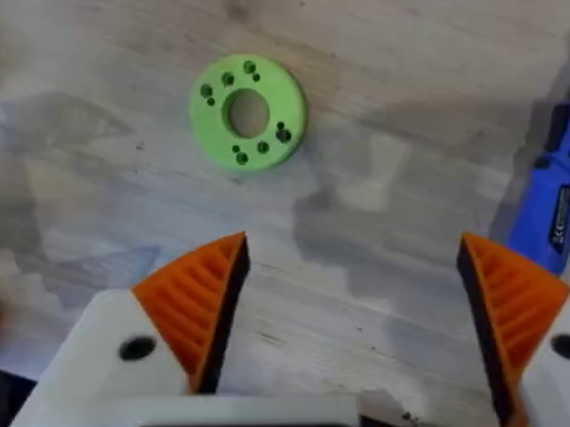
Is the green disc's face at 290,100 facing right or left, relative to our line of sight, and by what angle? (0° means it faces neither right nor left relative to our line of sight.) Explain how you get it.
Normal (right, down, forward): [-0.15, 0.24, -0.96]
Result: Left by 8°.

